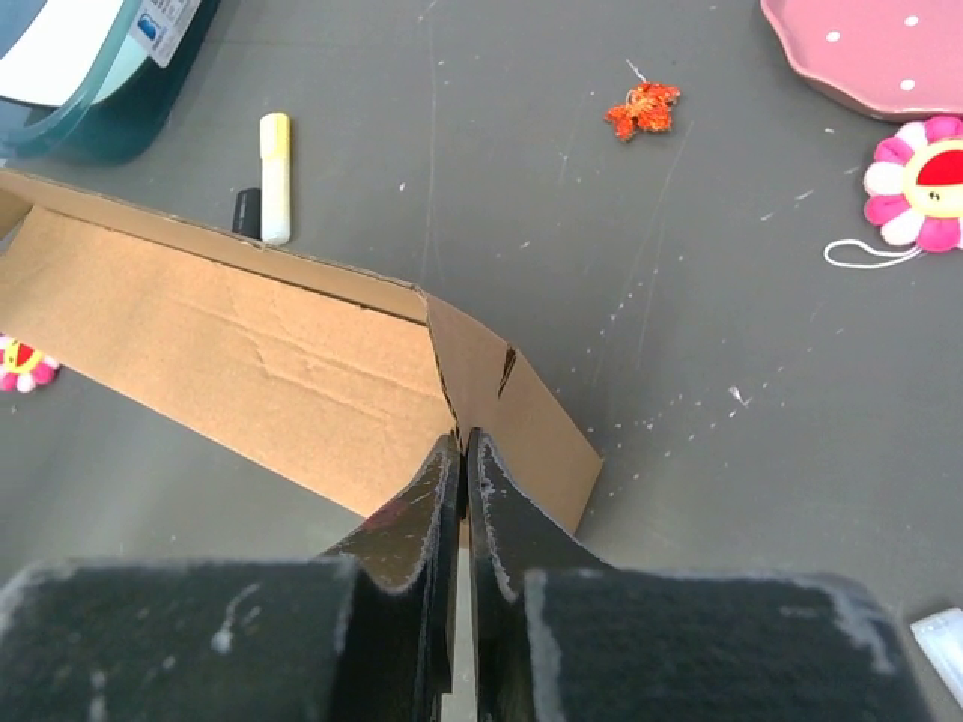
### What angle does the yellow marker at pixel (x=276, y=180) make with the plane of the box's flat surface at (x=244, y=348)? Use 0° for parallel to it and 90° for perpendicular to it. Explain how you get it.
Ends: upper (x=275, y=112); lower (x=277, y=244)
Axis, lower to upper (right, down, forward): [-0.11, -0.96, 0.26]
Other normal: [-0.30, -0.36, -0.88]
Result: 9°

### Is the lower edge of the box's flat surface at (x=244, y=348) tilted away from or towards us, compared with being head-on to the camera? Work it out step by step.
Normal (right, down, forward): [-0.30, -0.36, -0.88]
Result: Towards

